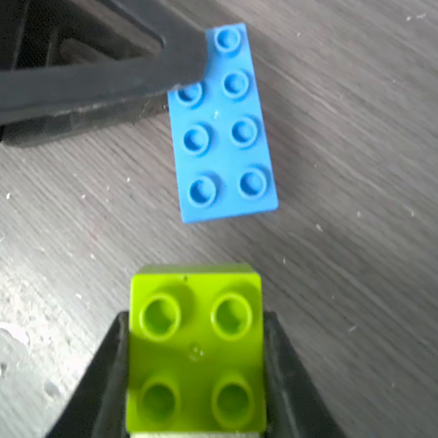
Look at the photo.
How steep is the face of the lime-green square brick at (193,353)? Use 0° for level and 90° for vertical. 2 deg
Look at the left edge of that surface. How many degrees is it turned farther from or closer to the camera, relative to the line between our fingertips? 4 deg farther
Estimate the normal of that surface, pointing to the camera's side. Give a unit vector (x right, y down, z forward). (-0.04, -0.02, -1.00)
